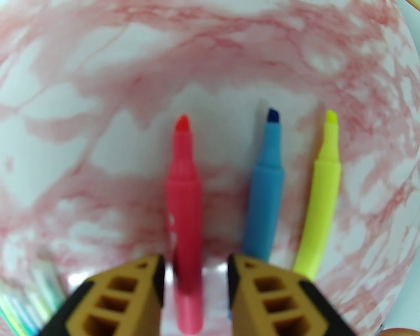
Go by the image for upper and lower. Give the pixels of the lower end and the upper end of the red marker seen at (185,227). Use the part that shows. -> (191,334) and (182,115)
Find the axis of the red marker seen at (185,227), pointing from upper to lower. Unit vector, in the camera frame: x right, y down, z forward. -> (0.02, 1.00, 0.09)
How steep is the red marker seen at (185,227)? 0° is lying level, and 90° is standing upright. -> 3 degrees
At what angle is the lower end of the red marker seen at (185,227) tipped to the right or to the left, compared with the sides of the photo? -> 2 degrees right
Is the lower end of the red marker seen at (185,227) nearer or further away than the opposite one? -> further away
